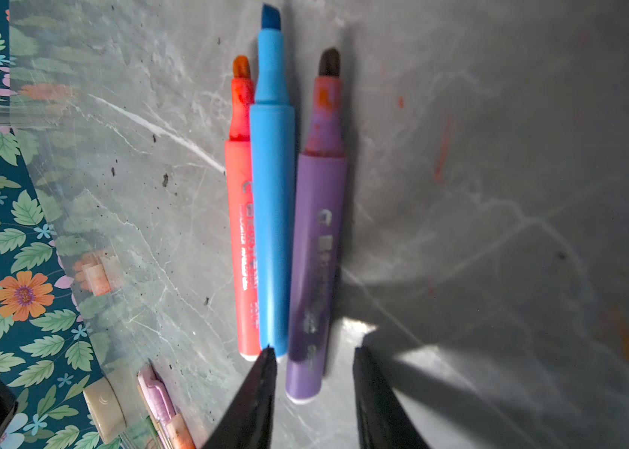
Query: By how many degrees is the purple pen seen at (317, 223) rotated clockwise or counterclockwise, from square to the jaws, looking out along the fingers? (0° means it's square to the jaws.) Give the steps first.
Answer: Ends: upper (333, 48); lower (303, 404)
Axis, lower to upper (right, down, forward): x=0.08, y=-0.93, z=-0.36
Fingers: x=-0.02, y=-0.48, z=0.88
Result: CW by 4 degrees
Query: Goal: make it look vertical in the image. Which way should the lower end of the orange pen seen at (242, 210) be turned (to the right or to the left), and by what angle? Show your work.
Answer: Ends: lower (248, 361); upper (236, 54)
Result: turn it left by 2 degrees
